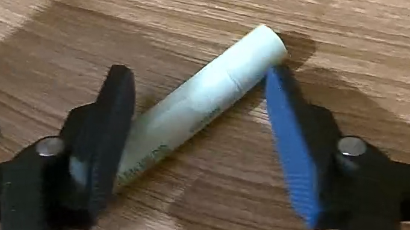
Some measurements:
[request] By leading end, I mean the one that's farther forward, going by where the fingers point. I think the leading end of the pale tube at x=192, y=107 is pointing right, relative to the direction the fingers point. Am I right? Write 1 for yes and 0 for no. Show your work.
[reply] Ends: right x=275, y=33; left x=105, y=177
Axis, left to right (right, down, forward): x=0.75, y=-0.66, z=0.07
Fingers: x=-0.02, y=-0.58, z=0.82
Result: 1
